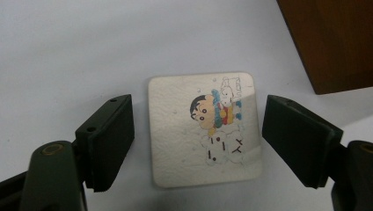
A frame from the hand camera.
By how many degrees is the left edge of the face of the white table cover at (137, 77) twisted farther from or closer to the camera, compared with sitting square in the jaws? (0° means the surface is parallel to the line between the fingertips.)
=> Closer by 4 degrees.
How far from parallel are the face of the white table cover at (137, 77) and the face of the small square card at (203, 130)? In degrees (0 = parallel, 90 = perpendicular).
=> 3 degrees.
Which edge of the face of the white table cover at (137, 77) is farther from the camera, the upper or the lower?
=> Upper.
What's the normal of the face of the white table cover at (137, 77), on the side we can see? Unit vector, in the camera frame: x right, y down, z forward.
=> [0.07, -0.07, -0.99]
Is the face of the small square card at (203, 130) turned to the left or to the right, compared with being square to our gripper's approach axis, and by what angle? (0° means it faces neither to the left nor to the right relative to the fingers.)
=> Right by 2 degrees.
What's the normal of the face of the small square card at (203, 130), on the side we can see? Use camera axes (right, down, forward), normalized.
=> [0.03, -0.05, -1.00]
